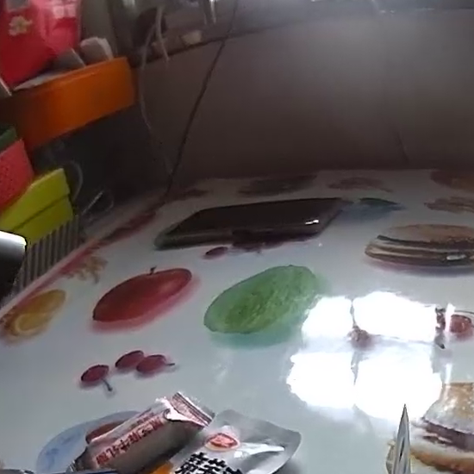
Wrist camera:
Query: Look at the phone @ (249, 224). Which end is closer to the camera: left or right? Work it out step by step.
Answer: Ends: left (154, 238); right (345, 215)
Axis, right to left (right, down, forward): [-0.89, 0.08, 0.44]
Result: Right.
